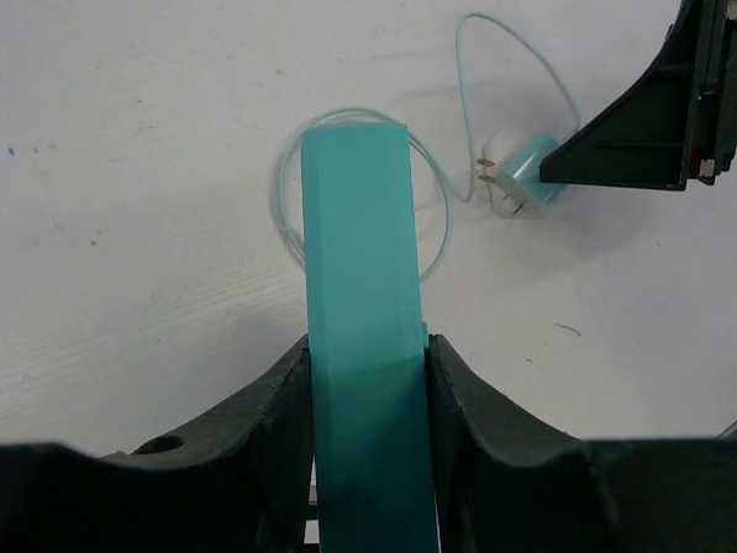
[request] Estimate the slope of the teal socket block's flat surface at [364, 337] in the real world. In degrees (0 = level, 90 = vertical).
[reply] 21°
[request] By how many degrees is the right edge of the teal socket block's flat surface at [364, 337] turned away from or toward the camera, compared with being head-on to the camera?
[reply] toward by 2°
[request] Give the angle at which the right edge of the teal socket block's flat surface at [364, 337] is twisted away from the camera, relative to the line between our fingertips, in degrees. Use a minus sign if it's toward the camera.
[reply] 1
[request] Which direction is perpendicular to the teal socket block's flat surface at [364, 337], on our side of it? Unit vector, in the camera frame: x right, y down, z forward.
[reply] (-0.03, -0.15, -0.99)
